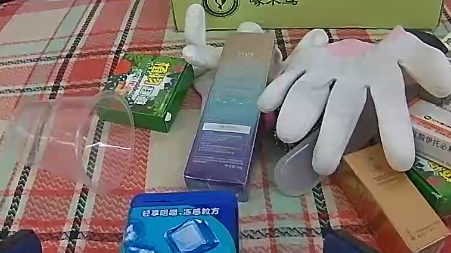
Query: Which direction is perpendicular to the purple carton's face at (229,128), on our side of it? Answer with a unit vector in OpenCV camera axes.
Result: x=-0.11, y=-0.65, z=-0.76
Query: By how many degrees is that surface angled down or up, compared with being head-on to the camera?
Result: up by 40 degrees
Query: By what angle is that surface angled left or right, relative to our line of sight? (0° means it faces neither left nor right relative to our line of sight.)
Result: left by 8 degrees
